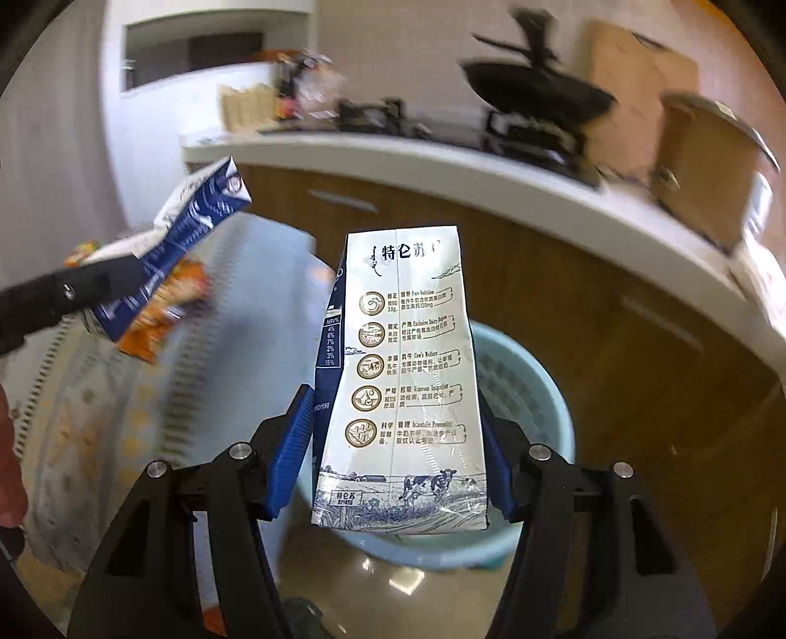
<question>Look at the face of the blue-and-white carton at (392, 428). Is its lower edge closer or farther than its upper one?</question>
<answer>Closer</answer>
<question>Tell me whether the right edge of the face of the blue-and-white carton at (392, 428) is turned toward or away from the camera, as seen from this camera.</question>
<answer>Toward the camera</answer>
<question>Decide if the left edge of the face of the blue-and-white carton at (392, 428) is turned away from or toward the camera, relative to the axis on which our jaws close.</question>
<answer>Away from the camera</answer>
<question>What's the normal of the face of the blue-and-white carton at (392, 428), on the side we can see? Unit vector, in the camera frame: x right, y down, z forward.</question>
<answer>(-0.15, -0.62, -0.77)</answer>
